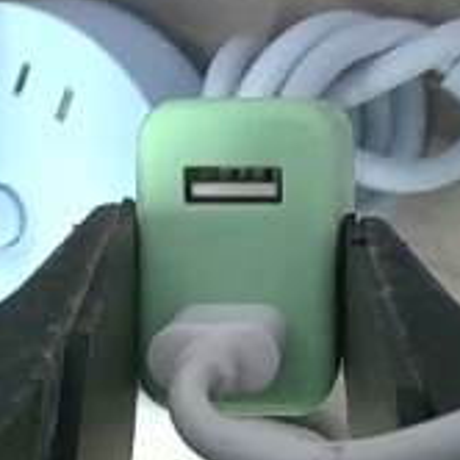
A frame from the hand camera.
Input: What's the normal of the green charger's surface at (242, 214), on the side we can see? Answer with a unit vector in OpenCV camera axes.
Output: (-0.12, -0.01, -0.99)
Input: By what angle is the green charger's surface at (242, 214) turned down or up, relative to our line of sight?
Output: 1 degree up
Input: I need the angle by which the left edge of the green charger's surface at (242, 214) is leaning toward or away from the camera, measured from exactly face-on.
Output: 6 degrees away from the camera
